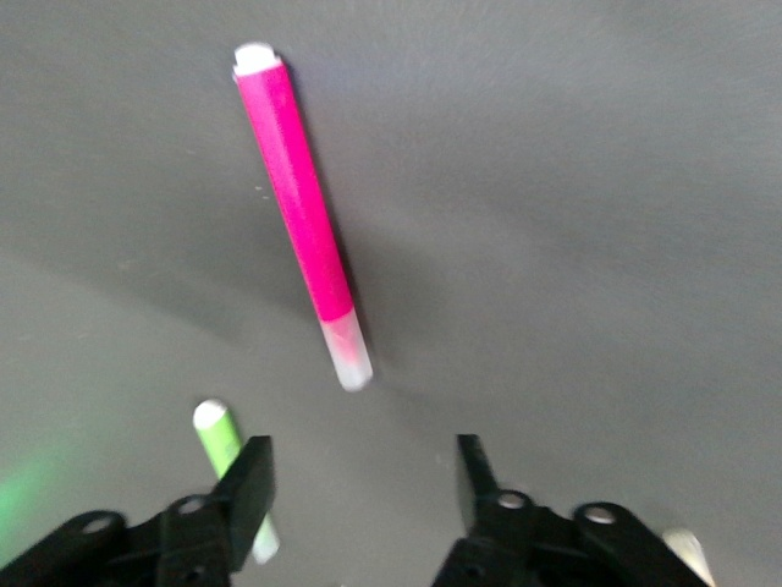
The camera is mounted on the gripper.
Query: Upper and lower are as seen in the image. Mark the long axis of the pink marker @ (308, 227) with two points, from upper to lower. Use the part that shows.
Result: (250, 43) and (360, 389)
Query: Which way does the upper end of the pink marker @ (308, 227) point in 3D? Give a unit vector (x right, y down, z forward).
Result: (-0.20, -0.84, -0.50)
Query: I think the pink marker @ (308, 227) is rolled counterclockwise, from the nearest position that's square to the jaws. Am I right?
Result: Yes
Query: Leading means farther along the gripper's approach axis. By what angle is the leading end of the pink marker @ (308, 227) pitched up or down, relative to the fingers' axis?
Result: 64° down
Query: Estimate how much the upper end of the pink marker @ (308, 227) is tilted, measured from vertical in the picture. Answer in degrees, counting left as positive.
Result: 18
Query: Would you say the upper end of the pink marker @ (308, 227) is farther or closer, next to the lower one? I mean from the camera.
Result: Closer
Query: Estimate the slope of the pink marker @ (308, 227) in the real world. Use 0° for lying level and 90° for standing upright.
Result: 1°
